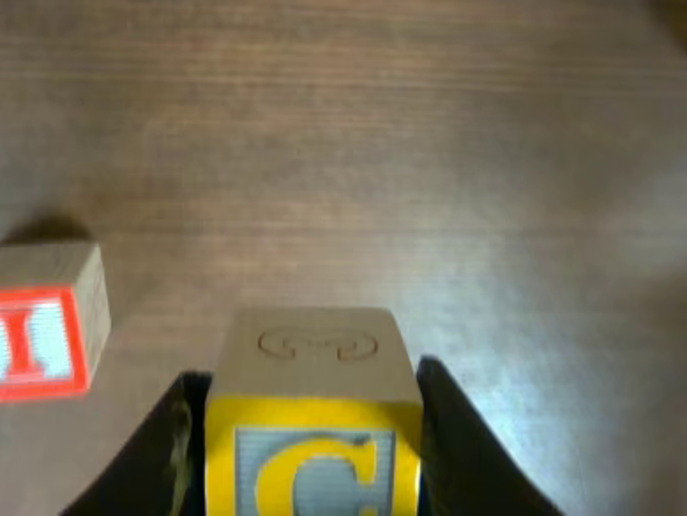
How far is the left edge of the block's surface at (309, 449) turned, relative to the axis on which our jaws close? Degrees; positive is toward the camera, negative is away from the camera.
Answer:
0
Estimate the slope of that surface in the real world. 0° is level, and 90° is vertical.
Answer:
8°
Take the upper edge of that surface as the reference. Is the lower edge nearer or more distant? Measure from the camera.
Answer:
more distant
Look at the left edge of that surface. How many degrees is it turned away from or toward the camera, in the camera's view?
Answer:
toward the camera by 1°
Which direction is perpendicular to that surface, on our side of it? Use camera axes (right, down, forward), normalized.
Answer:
[0.07, 0.34, -0.94]
